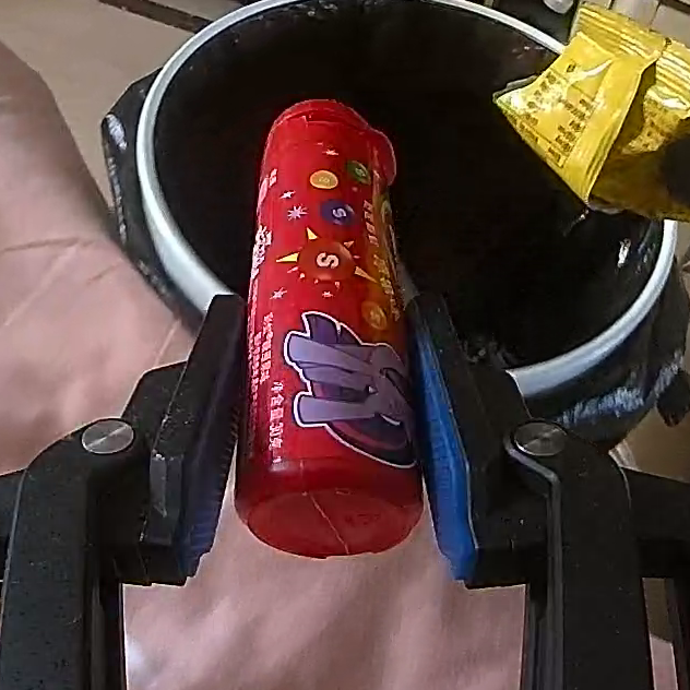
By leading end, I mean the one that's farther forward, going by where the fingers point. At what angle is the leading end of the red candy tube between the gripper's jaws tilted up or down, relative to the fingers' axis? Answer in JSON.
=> {"direction": "up", "degrees": 23}
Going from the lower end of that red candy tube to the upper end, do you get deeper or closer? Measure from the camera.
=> deeper
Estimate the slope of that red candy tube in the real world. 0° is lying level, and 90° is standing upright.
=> 8°
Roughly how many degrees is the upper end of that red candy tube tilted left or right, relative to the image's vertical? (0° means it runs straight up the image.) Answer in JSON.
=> {"direction": "left", "degrees": 1}
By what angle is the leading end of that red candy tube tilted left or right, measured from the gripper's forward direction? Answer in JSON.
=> {"direction": "none", "degrees": 0}
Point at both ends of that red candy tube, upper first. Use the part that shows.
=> (326, 101) and (330, 557)
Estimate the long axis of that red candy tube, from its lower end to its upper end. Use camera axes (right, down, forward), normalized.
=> (-0.03, -0.82, 0.57)
